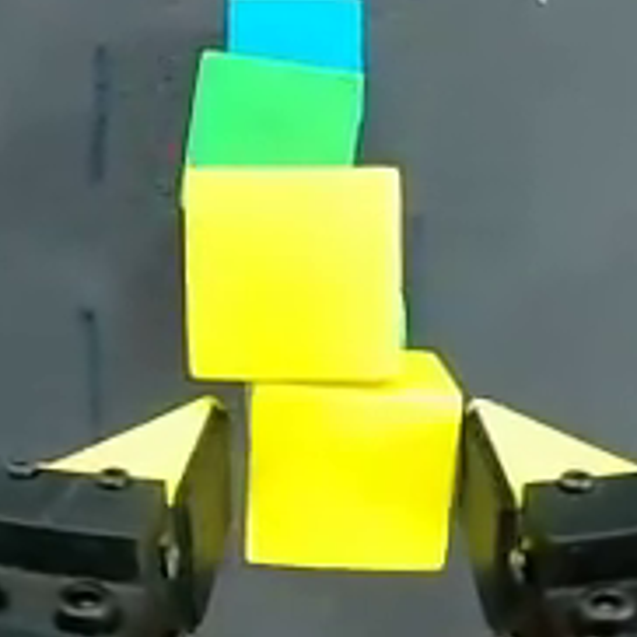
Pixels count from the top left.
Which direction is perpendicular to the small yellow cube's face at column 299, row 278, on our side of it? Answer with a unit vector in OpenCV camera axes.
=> [0.02, 0.19, -0.98]
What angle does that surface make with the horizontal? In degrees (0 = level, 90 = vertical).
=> 1 deg
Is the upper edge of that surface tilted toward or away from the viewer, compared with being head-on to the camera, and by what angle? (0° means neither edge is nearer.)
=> 8 deg toward
